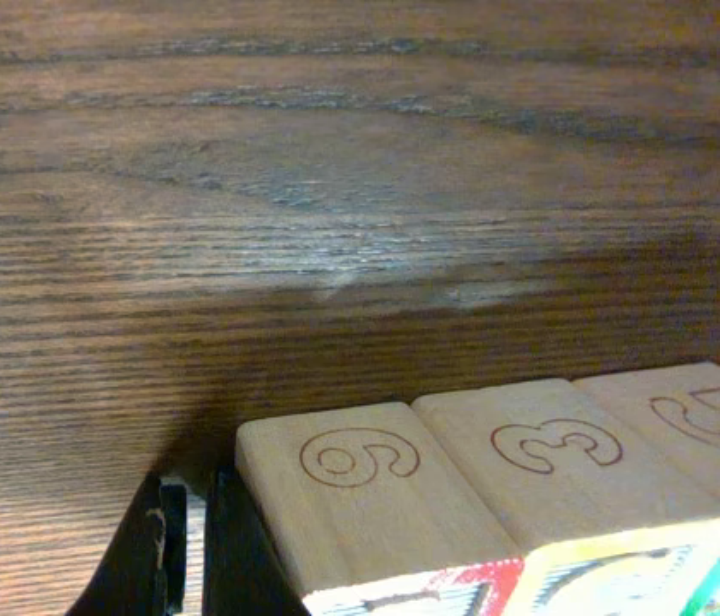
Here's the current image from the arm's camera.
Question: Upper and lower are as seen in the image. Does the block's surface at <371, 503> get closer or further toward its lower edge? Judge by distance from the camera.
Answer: closer

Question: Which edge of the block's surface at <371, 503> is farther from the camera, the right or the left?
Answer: the right edge

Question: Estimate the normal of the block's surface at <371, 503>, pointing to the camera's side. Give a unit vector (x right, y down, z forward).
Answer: [0.14, -0.83, -0.55]

